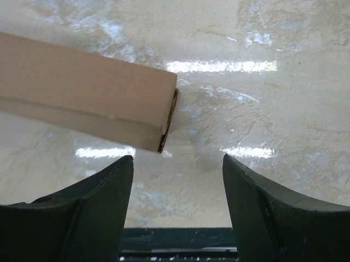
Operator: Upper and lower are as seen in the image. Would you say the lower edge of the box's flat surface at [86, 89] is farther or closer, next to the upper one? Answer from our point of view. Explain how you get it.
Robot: Normal (right, down, forward): x=0.01, y=-0.41, z=-0.91
Result: Closer
